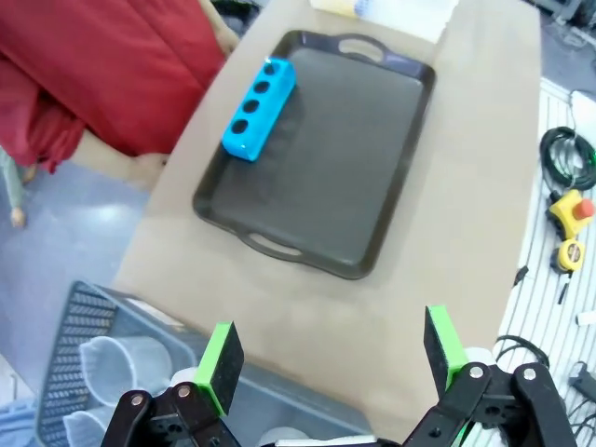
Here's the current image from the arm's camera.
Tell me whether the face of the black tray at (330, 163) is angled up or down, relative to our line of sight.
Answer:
Up
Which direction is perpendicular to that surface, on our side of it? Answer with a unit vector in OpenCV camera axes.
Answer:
[-0.13, -0.24, -0.96]
